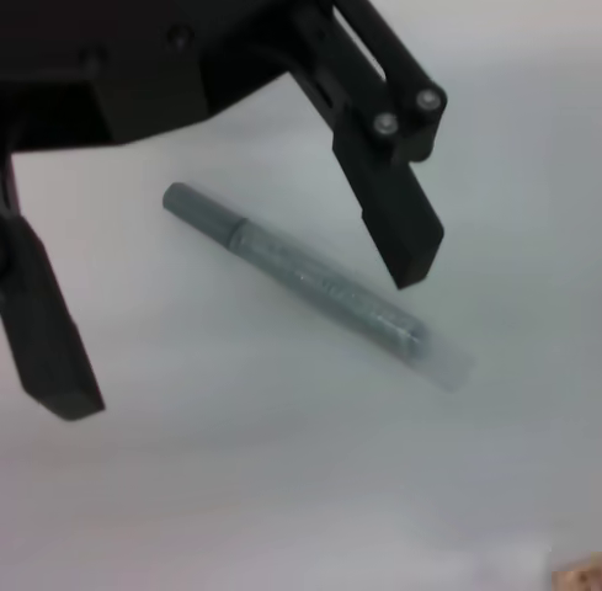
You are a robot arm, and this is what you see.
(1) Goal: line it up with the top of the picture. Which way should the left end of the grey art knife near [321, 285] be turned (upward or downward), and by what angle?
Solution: turn it 33 degrees down
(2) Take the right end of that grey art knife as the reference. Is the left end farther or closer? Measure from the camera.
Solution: farther
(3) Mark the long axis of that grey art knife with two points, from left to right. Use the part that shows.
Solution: [168, 187] and [466, 377]
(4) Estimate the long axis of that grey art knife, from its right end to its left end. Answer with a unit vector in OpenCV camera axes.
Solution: (-0.80, -0.52, 0.31)
